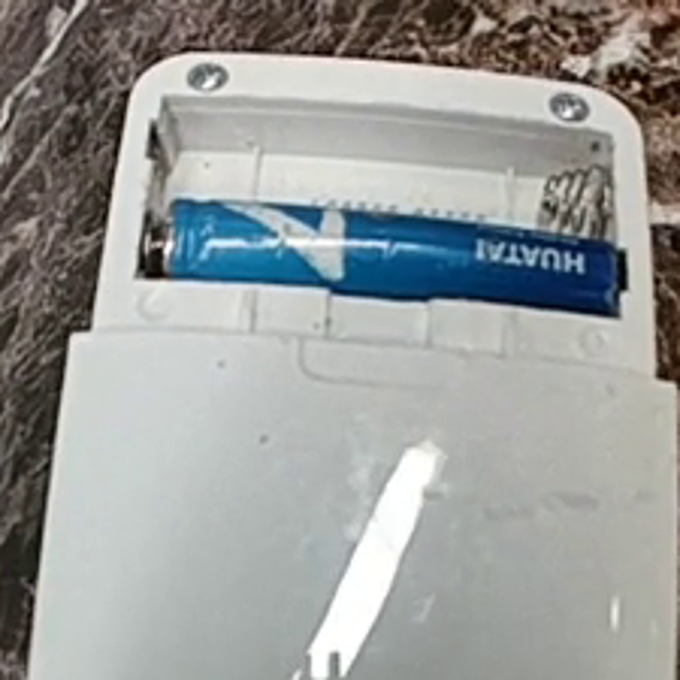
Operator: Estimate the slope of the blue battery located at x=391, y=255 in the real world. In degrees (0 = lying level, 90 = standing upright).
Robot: 29°
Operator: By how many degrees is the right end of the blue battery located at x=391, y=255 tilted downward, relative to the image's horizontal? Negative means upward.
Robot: 5
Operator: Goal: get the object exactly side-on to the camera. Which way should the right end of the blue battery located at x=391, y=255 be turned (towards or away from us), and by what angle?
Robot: turn it 2° towards us
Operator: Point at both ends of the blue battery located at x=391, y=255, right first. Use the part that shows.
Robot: x=620, y=285 and x=161, y=241
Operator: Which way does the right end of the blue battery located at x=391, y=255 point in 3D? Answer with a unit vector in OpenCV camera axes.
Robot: x=1.00, y=0.08, z=-0.01
